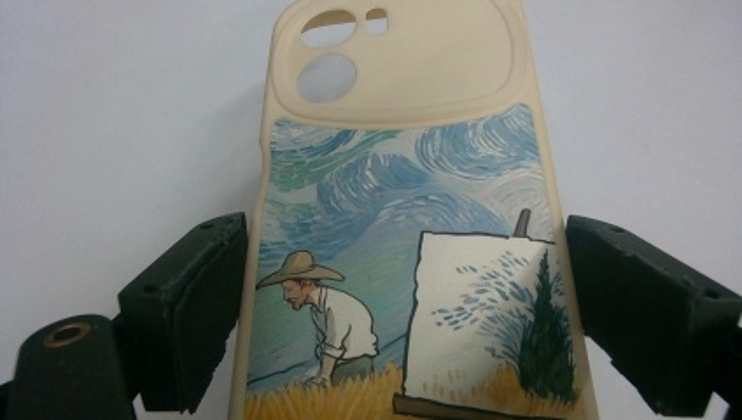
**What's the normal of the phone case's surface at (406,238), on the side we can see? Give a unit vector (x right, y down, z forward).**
x=-0.02, y=-0.37, z=-0.93

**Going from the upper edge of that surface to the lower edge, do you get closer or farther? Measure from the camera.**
closer

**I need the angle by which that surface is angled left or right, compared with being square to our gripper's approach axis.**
left by 1 deg

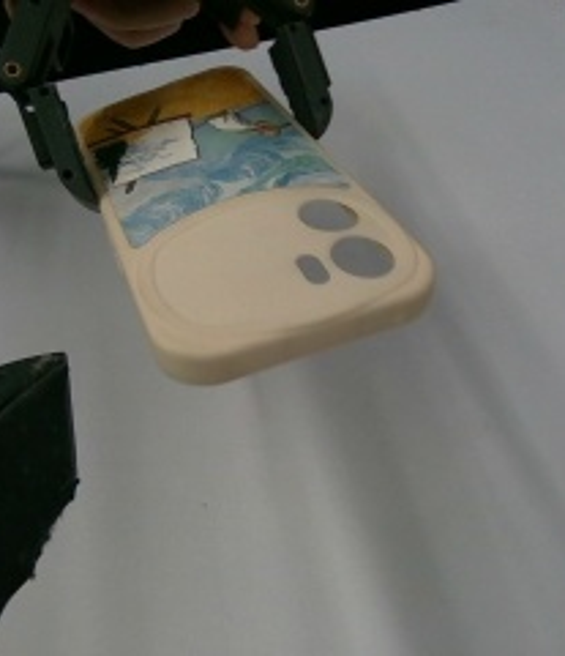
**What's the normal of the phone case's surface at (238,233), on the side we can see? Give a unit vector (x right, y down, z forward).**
x=-0.10, y=-0.70, z=-0.71

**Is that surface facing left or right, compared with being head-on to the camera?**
left

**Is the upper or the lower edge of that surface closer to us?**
lower

